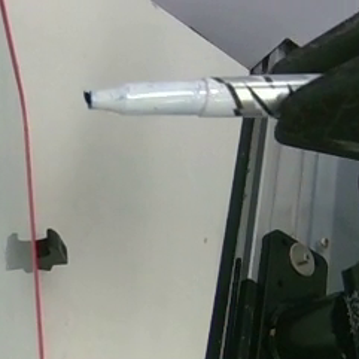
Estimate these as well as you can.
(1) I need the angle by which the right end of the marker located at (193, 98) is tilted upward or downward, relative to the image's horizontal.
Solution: upward by 2 deg
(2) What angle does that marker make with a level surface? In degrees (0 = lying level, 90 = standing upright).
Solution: 29 deg
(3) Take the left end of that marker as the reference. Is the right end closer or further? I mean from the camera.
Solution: further
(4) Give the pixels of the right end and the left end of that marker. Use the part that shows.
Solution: (315, 94) and (83, 101)
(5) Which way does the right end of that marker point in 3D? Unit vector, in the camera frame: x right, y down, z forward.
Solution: x=0.97, y=0.02, z=0.24
